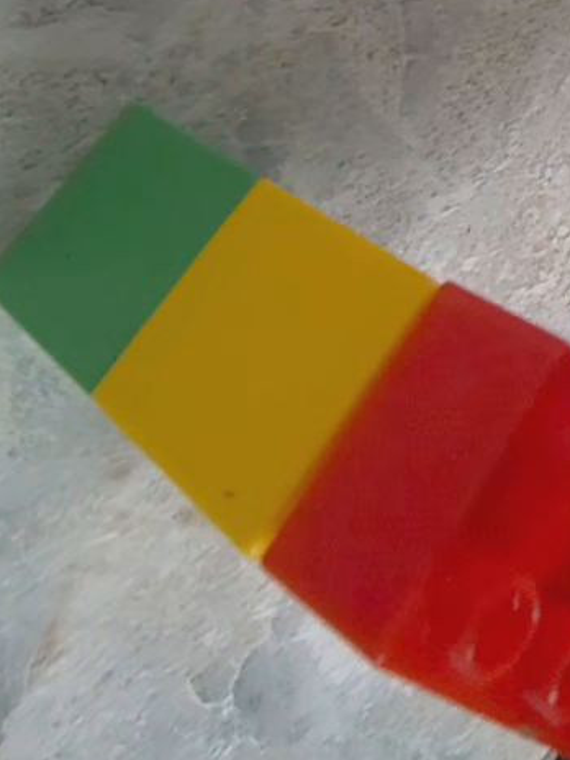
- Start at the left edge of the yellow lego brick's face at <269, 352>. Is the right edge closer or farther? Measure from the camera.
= Closer.
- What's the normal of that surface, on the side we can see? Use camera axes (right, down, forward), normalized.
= [-0.62, -0.37, -0.69]
